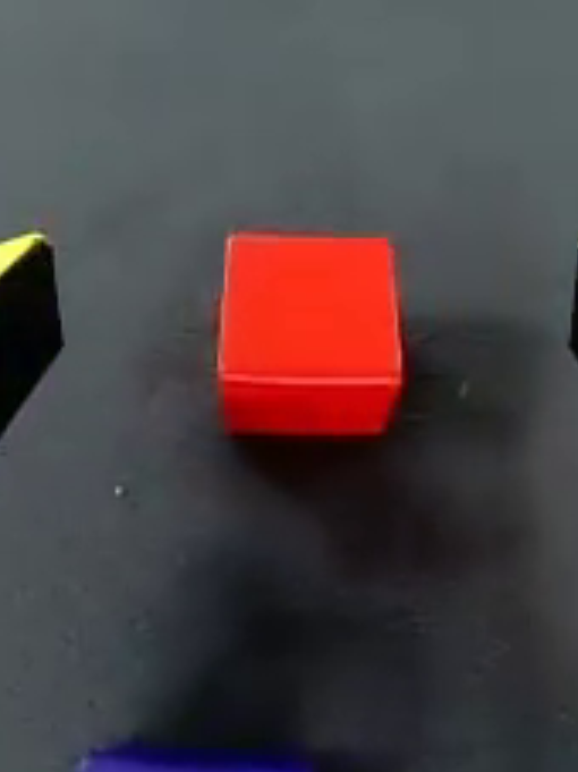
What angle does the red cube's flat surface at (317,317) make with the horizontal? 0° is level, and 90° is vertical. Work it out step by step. Normal (right, down, forward): (0.01, -0.37, -0.93)
Up: (0.02, -0.40, -0.92)
Result: 2°
